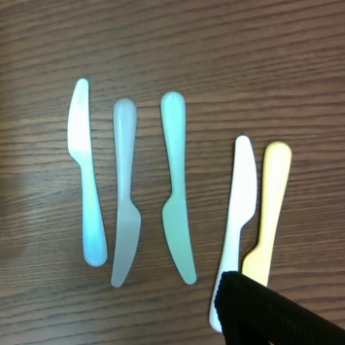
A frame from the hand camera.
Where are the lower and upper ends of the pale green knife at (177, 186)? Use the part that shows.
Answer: (180, 283) and (173, 91)
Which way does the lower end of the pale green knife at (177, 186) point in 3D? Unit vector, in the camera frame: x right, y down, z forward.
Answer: x=0.03, y=1.00, z=-0.03
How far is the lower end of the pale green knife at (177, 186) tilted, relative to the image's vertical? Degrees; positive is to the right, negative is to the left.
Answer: 2
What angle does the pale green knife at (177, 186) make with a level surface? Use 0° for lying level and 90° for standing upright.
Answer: 1°
